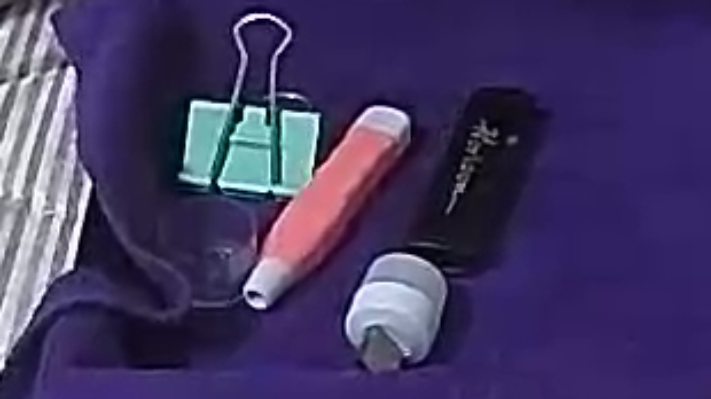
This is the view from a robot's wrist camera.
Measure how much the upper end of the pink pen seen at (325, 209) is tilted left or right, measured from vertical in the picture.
right by 38 degrees

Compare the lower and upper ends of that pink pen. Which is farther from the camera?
the upper end

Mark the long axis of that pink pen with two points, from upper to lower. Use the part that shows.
(402, 110) and (249, 309)

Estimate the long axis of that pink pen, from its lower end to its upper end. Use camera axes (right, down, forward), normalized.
x=0.45, y=-0.60, z=0.66

